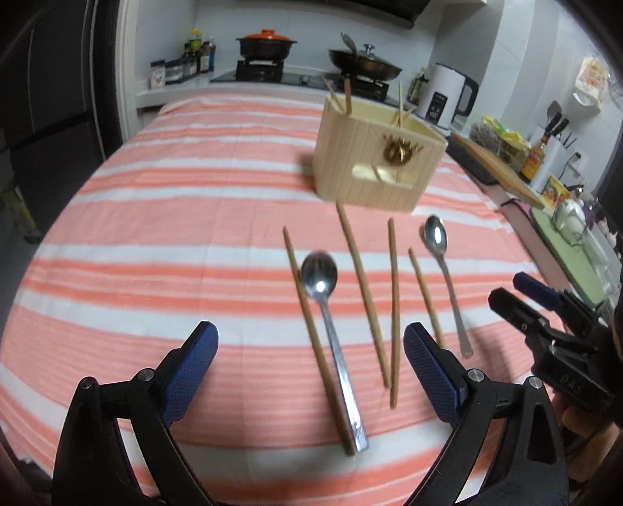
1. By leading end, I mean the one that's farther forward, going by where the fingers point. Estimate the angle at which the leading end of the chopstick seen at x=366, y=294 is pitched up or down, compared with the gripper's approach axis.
36° up
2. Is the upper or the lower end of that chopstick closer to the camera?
lower
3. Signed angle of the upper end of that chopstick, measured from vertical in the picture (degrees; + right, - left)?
-15
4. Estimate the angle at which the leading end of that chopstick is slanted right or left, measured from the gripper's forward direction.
8° left
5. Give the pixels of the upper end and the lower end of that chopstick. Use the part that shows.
x=338, y=201 and x=389, y=387
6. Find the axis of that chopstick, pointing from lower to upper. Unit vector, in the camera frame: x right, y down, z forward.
(-0.12, -0.76, 0.64)
